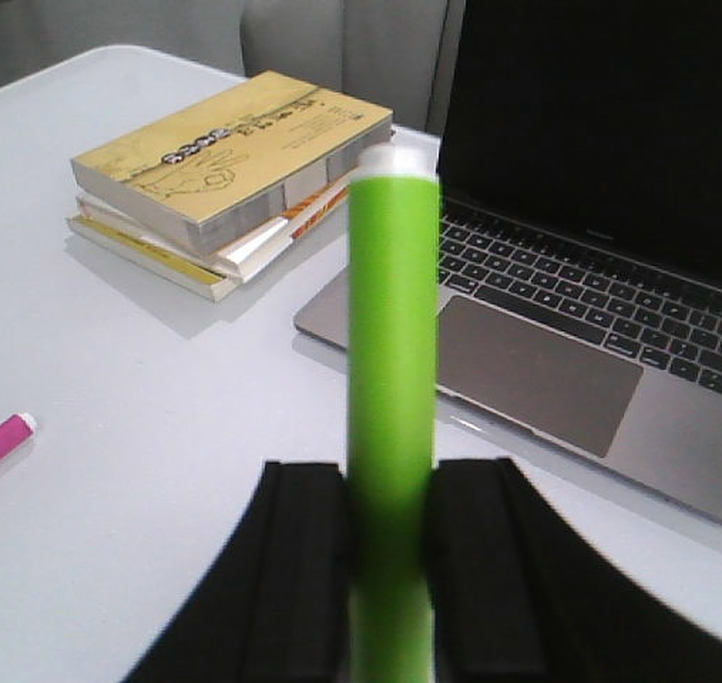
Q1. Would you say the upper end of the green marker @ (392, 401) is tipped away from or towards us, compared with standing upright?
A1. Away.

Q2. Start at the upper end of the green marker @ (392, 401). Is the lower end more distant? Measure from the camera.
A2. Yes.

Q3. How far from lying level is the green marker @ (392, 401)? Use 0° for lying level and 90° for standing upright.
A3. 52 degrees.

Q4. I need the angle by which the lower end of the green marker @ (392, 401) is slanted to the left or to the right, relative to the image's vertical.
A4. Left by 1 degree.

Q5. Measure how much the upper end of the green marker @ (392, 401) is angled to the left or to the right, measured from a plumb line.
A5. Left by 1 degree.

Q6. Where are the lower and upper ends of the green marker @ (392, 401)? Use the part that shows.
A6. (389, 682) and (395, 144)

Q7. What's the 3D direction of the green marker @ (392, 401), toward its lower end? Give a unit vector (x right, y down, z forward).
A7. x=-0.01, y=0.99, z=0.13

